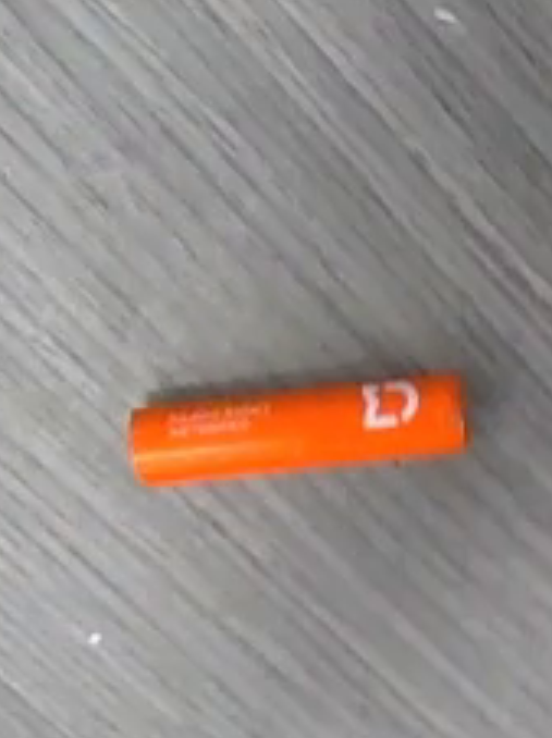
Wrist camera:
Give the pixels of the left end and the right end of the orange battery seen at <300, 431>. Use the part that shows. <130, 453> and <464, 410>
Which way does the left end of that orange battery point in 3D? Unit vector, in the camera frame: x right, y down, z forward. [-0.97, 0.14, 0.19]
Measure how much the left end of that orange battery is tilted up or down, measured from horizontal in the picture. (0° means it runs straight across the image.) down by 7 degrees
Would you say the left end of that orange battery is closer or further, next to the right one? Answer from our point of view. further
